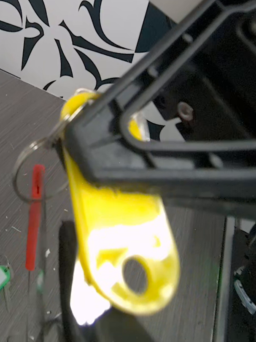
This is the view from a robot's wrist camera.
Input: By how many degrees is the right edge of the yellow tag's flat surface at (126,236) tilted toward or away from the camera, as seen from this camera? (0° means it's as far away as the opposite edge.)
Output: 21 deg away from the camera
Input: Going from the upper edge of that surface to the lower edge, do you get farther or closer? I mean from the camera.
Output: Closer
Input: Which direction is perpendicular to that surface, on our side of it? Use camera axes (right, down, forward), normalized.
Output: [0.36, -0.33, -0.87]
